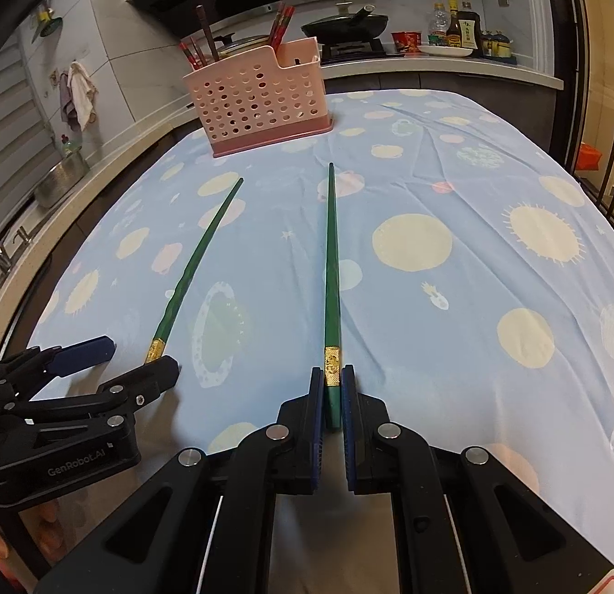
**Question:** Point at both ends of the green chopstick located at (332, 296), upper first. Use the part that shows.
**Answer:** (331, 162) and (333, 430)

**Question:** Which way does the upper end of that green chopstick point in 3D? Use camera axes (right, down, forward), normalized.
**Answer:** (0.05, -0.77, 0.63)

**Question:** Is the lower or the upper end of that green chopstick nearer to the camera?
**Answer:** lower

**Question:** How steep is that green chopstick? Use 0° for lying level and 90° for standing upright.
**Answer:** 1 deg

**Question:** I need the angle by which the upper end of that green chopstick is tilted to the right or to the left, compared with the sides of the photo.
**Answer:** 0 deg

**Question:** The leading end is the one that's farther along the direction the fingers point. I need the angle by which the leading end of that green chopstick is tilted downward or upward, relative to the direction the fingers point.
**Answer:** 38 deg up

